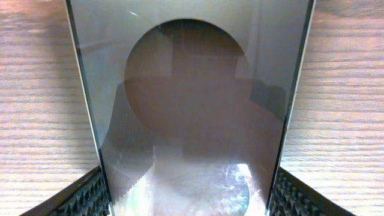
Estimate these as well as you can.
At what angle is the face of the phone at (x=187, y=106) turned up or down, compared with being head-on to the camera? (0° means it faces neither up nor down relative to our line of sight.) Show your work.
Normal (right, down, forward): [0.01, 0.30, -0.95]
Result: Down by 17 degrees
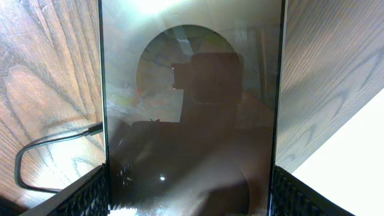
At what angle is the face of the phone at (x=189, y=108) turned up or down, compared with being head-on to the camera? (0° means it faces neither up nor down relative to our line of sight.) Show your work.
Normal (right, down, forward): [-0.04, 0.10, -0.99]
Result: Down by 6 degrees
